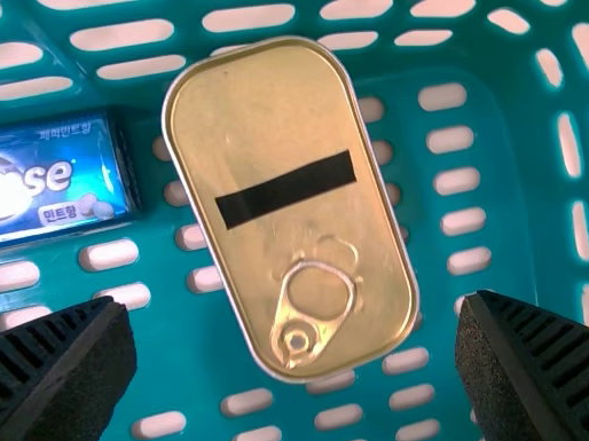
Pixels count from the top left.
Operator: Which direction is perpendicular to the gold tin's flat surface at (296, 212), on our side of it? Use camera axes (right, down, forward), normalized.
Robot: [0.09, 0.03, -1.00]
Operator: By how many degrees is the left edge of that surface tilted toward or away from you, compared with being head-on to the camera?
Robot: toward by 6 deg
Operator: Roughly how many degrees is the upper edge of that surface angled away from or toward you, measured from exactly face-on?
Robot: toward by 1 deg
